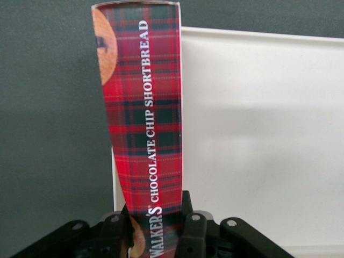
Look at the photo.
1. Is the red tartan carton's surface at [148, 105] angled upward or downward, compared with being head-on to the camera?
down
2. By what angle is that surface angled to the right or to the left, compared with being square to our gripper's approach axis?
4° right
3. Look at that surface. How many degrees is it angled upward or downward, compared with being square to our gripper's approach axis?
11° down
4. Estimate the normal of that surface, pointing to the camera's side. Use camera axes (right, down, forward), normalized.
x=0.06, y=0.33, z=-0.94
